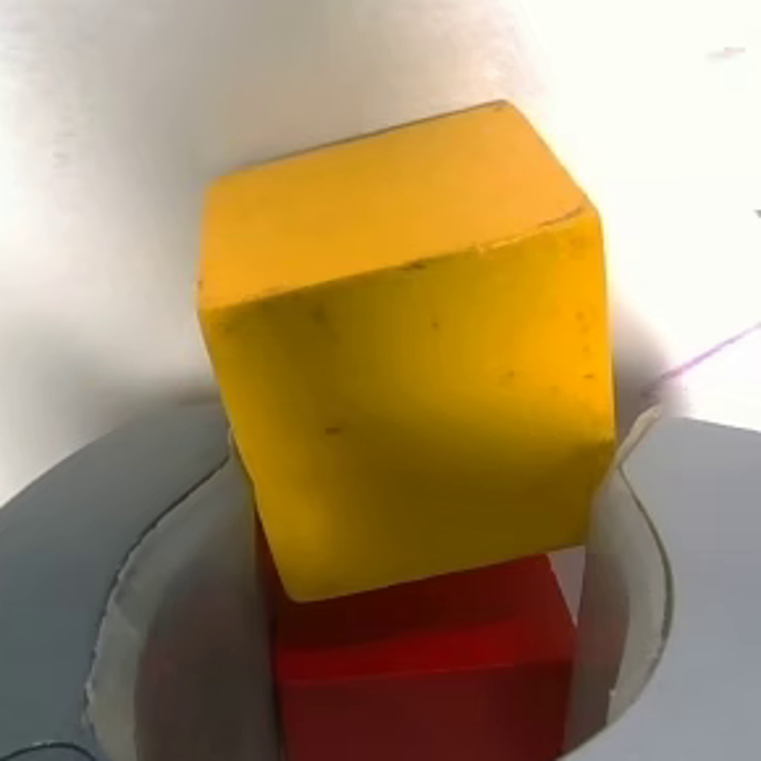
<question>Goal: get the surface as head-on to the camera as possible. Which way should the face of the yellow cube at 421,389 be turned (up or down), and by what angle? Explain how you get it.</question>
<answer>Normal (right, down, forward): (0.11, 0.42, -0.90)
Result: Turn it 25 deg up.</answer>
